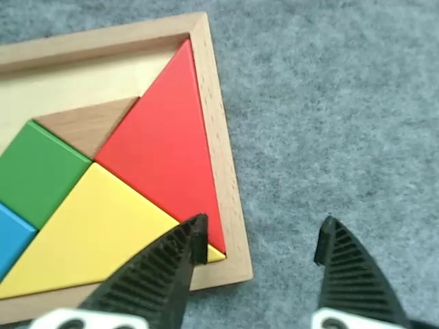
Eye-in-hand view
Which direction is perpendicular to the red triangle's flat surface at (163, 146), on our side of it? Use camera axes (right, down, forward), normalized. x=-0.02, y=-0.16, z=-0.99
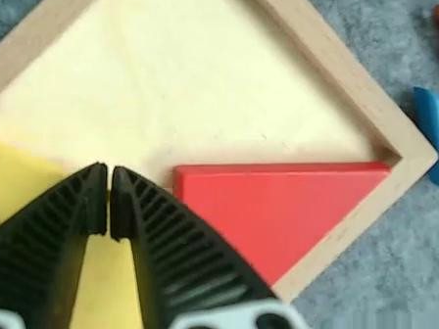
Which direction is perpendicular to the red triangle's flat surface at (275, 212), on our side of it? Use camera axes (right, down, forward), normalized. x=0.32, y=0.37, z=-0.87
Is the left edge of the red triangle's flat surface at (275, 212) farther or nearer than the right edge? nearer
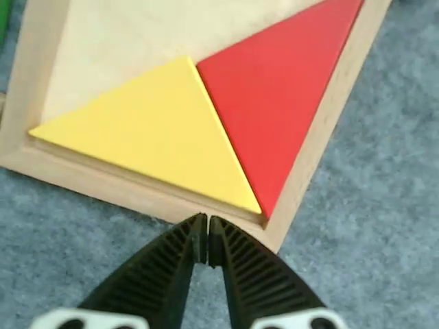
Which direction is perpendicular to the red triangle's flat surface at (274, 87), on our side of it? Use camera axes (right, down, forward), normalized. x=-0.05, y=0.17, z=-0.98
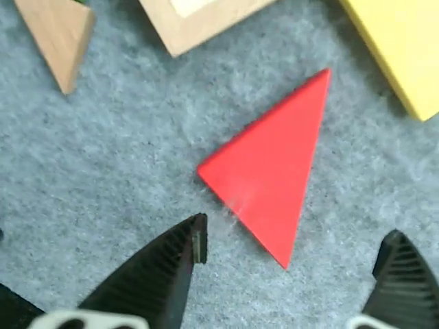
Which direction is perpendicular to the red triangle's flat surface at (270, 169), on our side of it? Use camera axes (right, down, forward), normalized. x=-0.02, y=0.39, z=-0.92
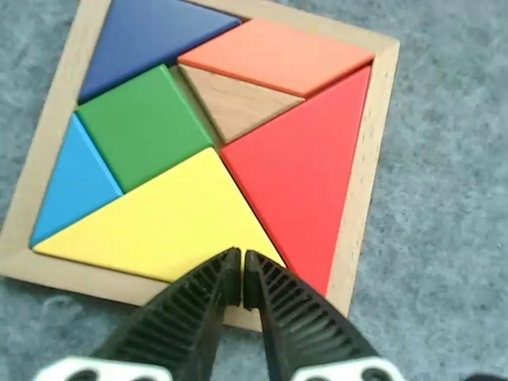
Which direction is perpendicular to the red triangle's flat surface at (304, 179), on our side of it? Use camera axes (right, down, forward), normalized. x=0.10, y=-0.11, z=-0.99
